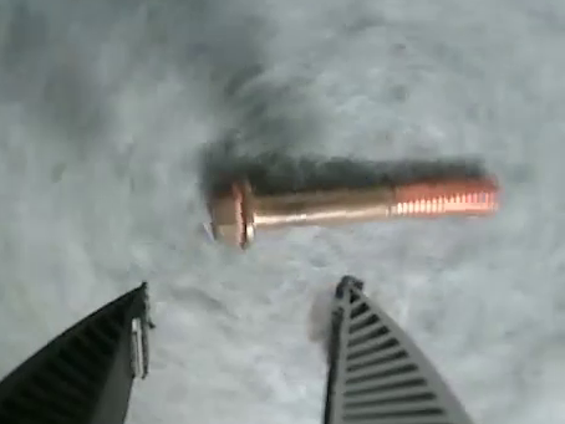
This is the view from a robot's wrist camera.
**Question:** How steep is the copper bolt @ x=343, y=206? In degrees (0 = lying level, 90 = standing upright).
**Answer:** 6°

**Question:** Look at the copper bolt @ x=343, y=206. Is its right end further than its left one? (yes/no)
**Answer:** Yes

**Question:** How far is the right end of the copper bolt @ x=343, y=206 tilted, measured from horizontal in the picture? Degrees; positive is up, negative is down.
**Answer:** 5

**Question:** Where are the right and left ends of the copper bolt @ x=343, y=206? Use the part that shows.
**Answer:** x=497, y=194 and x=210, y=217

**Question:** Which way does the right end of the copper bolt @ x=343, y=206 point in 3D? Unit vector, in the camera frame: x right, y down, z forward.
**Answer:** (0.96, -0.08, 0.26)

